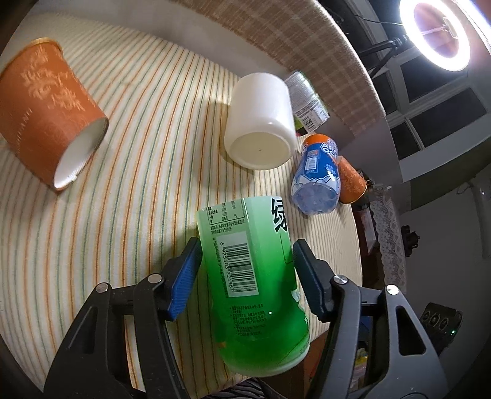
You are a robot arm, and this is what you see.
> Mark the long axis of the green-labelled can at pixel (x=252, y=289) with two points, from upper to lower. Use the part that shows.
(x=240, y=199) and (x=266, y=376)
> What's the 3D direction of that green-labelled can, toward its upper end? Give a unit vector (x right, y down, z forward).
[-0.14, -0.96, 0.23]
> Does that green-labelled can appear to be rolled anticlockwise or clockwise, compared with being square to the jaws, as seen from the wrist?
Anticlockwise.
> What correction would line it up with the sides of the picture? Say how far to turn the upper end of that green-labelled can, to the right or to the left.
Turn it 8 degrees to the right.
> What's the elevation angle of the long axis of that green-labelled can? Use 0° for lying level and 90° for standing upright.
3 degrees.
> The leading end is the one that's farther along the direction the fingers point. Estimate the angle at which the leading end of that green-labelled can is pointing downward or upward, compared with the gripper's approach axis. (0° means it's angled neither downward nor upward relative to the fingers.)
60 degrees upward.
